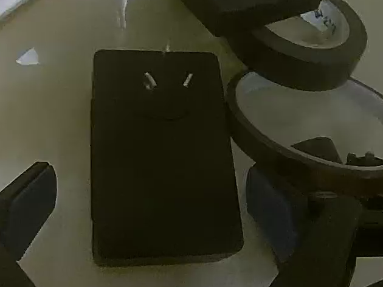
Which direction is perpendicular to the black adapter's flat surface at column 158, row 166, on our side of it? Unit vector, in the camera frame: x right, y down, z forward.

x=0.19, y=-0.36, z=-0.92

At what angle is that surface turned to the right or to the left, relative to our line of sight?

right by 7 deg

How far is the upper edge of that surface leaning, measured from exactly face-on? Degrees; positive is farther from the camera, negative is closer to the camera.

18

